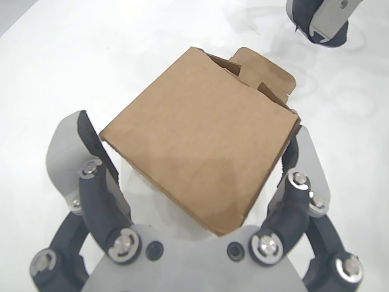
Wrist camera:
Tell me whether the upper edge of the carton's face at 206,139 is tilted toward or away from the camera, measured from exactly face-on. away
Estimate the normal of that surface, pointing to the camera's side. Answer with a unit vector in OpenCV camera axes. (0.09, -0.28, -0.96)
